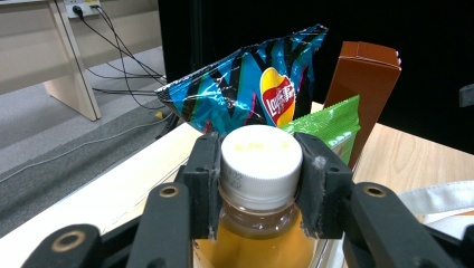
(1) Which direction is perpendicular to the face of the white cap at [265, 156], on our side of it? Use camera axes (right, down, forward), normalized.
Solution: [0.02, -0.79, -0.61]
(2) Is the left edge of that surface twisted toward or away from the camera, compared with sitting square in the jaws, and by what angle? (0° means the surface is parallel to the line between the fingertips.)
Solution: toward by 1 deg
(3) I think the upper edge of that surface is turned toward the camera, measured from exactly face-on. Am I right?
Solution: no
